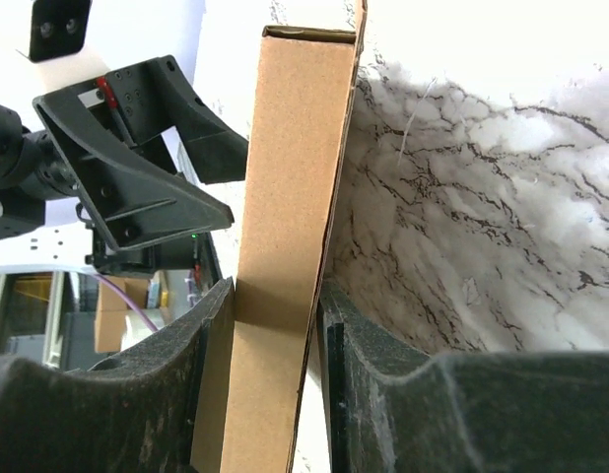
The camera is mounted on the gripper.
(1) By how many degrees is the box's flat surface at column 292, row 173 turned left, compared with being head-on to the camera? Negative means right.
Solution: 9
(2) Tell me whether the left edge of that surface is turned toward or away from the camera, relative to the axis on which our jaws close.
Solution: away from the camera
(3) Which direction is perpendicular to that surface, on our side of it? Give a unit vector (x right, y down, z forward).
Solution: x=-0.13, y=0.26, z=-0.96
